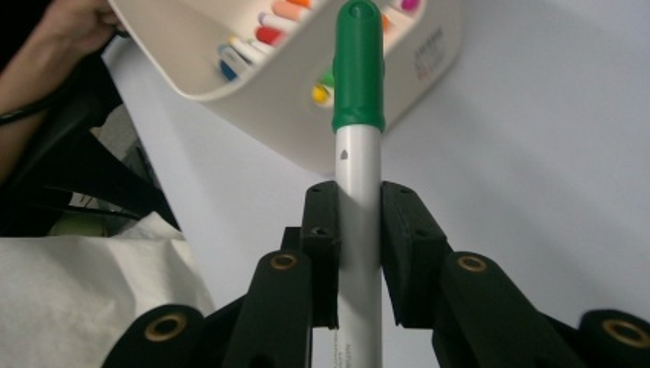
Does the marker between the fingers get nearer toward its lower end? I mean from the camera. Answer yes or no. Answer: Yes
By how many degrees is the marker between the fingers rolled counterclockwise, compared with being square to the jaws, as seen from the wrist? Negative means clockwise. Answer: 0
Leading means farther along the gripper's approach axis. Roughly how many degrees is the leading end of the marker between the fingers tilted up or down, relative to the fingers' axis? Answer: Up by 64 deg
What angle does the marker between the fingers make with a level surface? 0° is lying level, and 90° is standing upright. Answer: 8 deg
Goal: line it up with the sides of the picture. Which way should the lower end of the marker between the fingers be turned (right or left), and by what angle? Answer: 0 deg
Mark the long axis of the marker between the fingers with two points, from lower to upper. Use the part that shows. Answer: x=359, y=366 and x=357, y=0
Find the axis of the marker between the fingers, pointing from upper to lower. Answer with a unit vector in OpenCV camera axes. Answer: x=-0.01, y=0.99, z=-0.14
